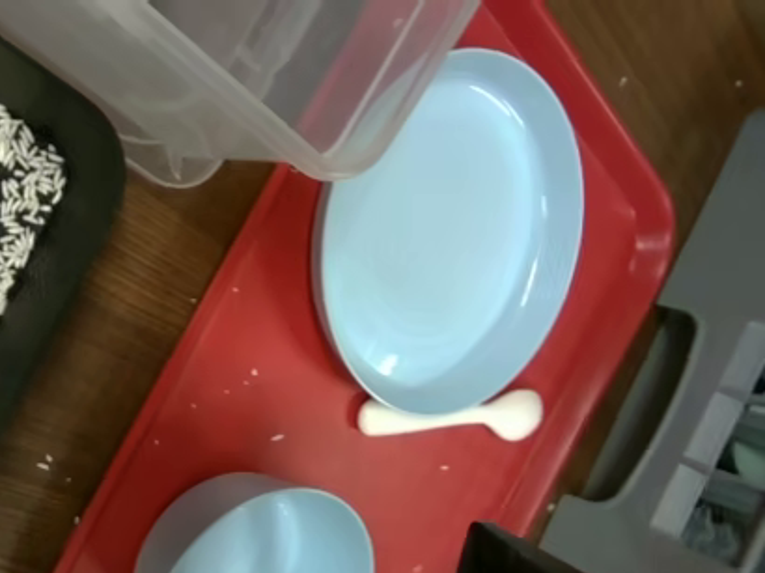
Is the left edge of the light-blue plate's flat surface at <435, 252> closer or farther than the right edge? closer
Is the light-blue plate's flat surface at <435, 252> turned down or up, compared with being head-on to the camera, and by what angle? 9° down
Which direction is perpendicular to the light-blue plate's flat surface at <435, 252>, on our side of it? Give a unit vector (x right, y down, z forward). [0.69, 0.14, -0.71]
